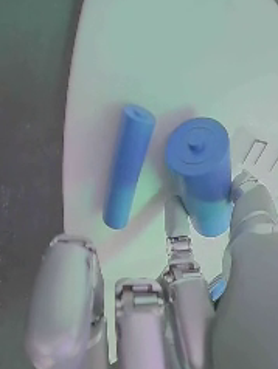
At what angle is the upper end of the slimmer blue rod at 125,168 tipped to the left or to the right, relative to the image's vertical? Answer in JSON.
{"direction": "right", "degrees": 12}
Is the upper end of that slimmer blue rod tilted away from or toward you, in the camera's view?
Toward.
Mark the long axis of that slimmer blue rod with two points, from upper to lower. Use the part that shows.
140,107 and 114,229
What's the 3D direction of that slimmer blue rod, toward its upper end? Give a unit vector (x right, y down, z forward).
(0.24, -0.80, -0.55)
